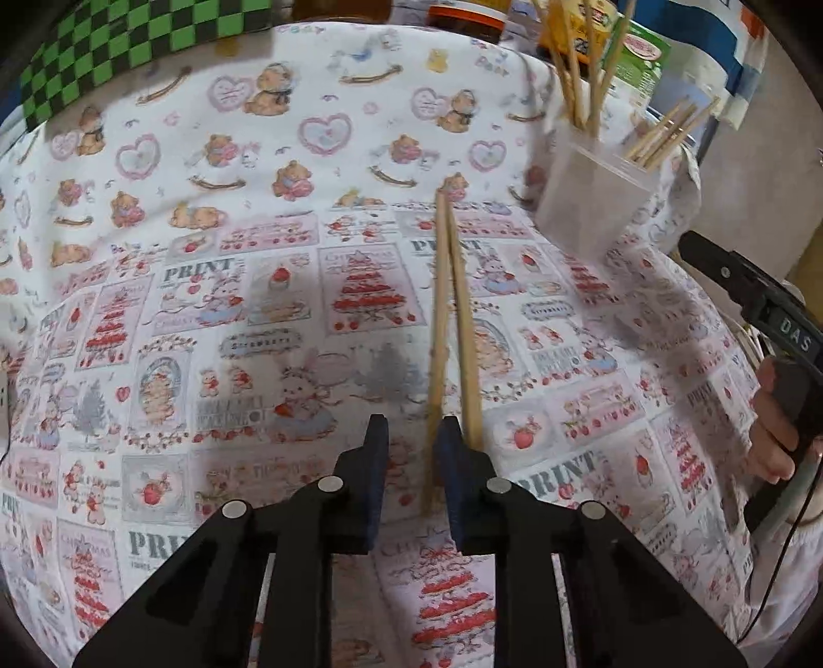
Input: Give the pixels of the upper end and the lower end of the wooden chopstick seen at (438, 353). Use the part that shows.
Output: (444, 190) and (426, 515)
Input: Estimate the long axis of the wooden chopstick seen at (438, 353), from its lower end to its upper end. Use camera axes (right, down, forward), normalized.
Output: (0.09, -0.80, 0.60)
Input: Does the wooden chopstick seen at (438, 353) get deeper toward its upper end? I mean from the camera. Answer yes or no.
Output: yes
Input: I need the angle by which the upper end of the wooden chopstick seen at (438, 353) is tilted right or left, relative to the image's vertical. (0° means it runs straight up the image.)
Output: right by 3 deg
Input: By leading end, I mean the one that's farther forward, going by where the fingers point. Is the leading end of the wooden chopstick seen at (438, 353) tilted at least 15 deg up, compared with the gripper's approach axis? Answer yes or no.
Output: yes
